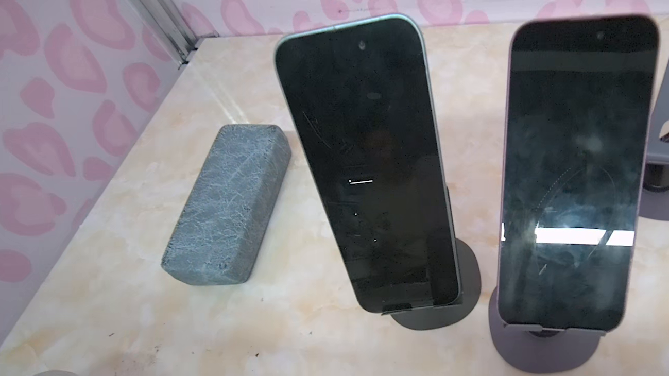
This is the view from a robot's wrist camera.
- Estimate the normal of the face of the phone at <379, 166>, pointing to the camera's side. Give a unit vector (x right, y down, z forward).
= [-0.28, 0.32, -0.90]
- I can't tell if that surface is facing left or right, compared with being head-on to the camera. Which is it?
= left
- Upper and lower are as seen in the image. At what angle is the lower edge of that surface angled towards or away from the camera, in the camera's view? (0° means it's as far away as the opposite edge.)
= away by 16 degrees
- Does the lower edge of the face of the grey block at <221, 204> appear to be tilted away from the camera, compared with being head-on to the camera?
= no
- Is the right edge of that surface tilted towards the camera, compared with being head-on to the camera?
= yes
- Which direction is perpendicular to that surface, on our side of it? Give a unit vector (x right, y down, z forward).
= [-0.30, -0.64, -0.71]
